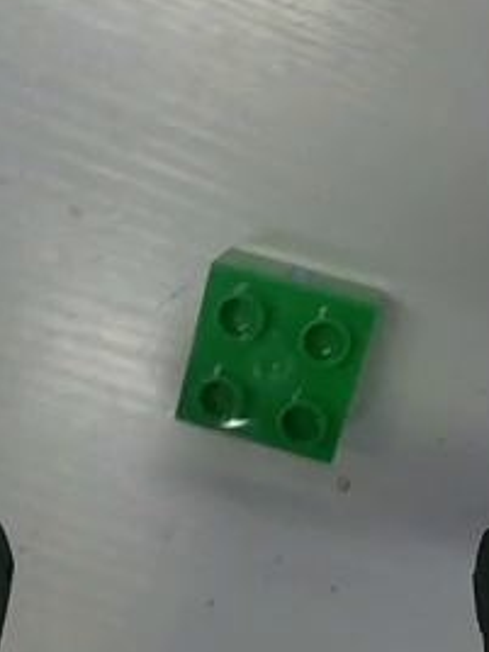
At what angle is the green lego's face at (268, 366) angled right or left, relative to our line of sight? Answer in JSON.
{"direction": "left", "degrees": 9}
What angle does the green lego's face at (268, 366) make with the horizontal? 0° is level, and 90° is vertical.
1 degree
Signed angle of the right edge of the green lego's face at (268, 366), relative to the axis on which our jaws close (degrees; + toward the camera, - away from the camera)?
8
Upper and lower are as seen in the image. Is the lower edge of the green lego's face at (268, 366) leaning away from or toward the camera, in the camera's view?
Away
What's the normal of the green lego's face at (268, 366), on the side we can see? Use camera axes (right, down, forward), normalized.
[-0.17, 0.20, -0.96]
